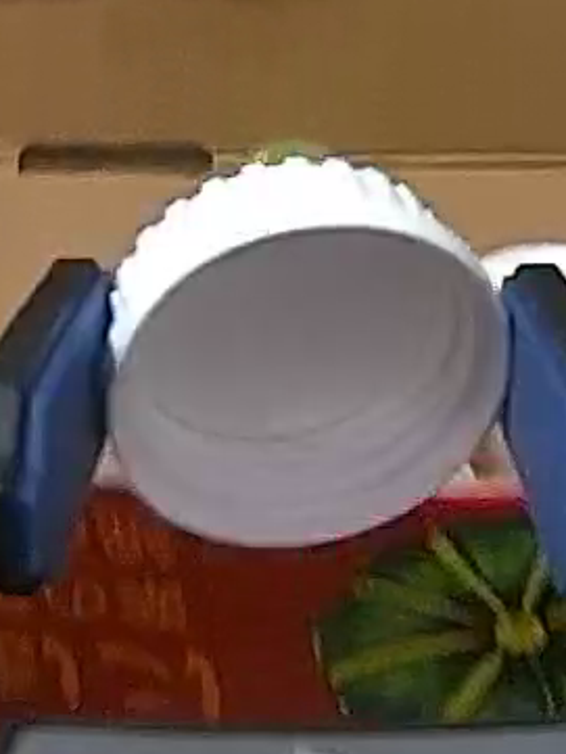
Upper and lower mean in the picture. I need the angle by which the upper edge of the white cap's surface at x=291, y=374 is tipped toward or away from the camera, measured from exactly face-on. 29 deg toward.
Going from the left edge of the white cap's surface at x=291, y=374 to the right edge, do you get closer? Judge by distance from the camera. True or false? False.
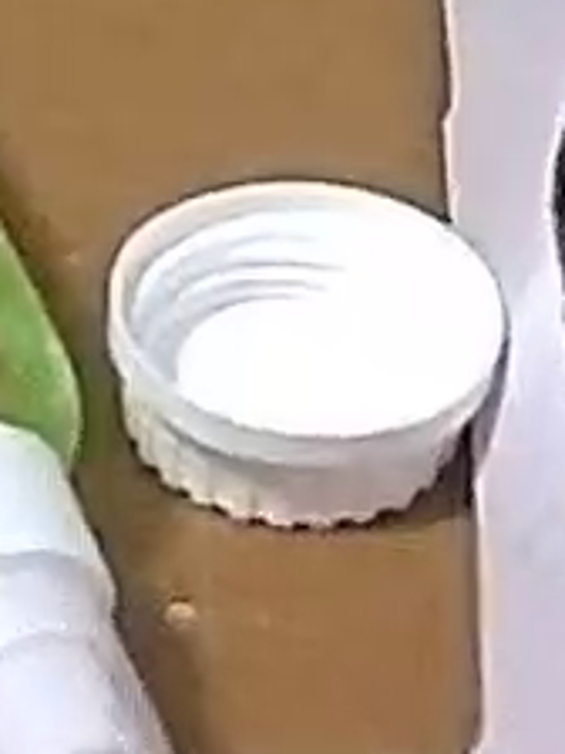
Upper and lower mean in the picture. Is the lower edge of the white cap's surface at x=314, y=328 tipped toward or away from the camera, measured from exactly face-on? Toward.
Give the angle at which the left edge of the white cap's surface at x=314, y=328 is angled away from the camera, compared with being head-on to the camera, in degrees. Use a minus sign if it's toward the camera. -3
